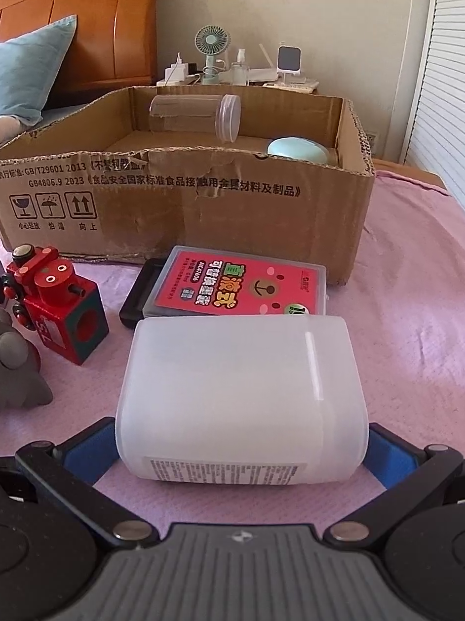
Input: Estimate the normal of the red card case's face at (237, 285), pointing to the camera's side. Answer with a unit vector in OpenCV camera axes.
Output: x=0.02, y=-0.69, z=-0.73
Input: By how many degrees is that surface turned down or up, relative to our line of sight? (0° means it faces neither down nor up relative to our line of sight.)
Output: 47° up
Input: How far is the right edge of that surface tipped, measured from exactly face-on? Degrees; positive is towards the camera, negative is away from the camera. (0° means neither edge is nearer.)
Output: -3
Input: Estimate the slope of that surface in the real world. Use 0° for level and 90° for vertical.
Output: 3°
